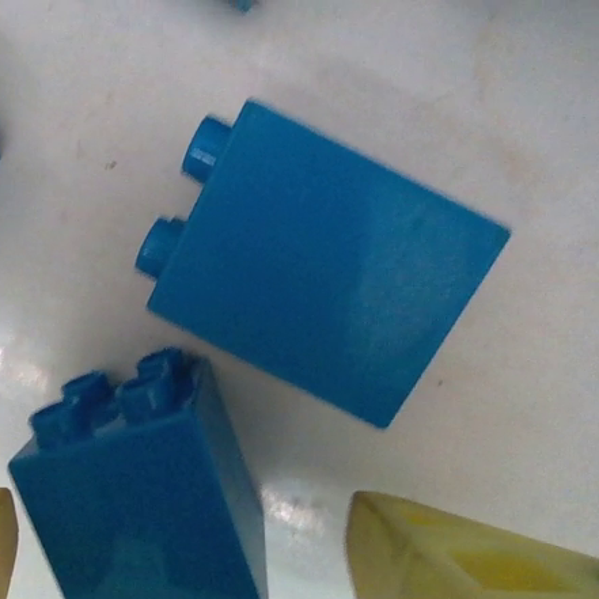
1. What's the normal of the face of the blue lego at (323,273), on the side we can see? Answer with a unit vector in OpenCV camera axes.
(0.08, 0.17, -0.98)
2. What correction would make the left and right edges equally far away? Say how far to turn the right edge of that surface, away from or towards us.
Turn it 7° towards us.
